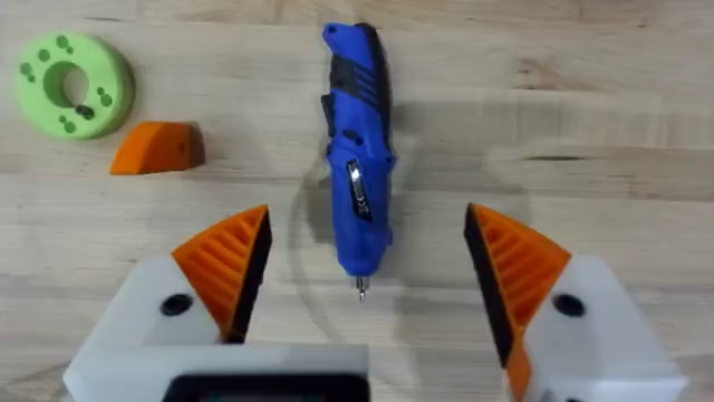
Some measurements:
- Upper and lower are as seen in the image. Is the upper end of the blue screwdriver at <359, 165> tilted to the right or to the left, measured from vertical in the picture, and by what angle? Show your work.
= Ends: upper <355, 23>; lower <363, 300>
Result: left by 2°
